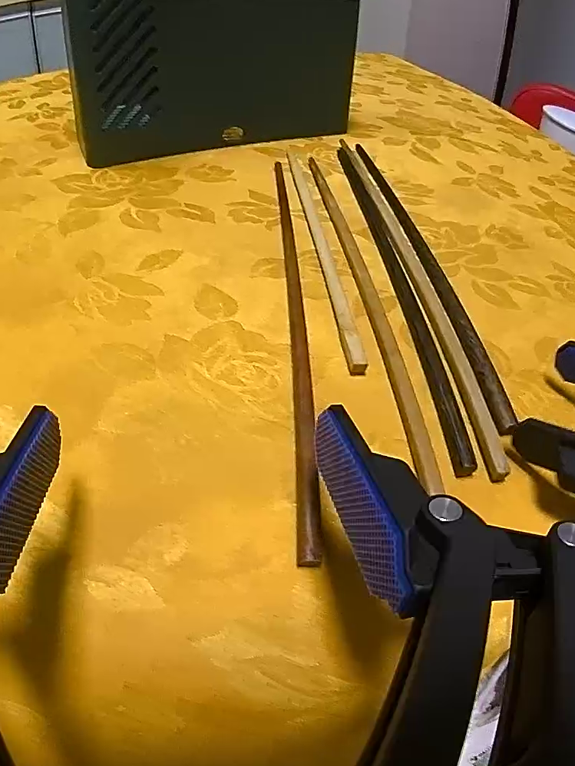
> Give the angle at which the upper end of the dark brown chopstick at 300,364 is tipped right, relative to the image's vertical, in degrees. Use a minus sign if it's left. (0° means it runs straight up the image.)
-4
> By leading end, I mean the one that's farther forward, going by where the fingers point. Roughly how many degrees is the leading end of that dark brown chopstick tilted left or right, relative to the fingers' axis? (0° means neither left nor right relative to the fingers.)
7° right
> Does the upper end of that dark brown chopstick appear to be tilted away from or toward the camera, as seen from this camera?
Away from the camera
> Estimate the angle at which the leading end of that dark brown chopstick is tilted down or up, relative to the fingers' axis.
26° up
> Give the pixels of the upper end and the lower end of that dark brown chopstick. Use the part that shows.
278,162 and 308,566
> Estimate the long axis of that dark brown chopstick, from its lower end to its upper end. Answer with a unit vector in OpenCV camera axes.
x=-0.04, y=-0.78, z=0.62
